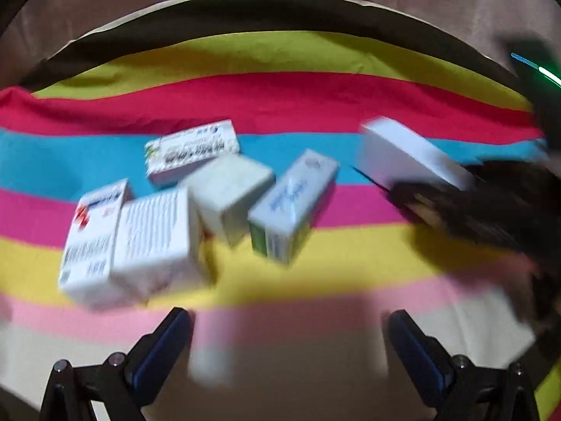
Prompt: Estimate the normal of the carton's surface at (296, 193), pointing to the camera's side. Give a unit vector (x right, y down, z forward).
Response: [0.03, -0.67, -0.74]

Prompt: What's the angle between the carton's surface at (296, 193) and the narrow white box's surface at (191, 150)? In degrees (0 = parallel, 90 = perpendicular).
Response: 13 deg

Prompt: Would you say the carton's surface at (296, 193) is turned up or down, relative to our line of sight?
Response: Up

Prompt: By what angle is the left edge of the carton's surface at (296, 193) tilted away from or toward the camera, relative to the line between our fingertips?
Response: Toward by 3 deg

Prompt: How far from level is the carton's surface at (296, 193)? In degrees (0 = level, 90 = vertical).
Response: 0 deg

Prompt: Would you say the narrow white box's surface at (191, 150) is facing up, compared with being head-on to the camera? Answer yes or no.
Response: Yes

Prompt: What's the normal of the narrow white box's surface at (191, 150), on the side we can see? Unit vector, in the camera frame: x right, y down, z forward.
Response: [0.09, -0.49, -0.87]

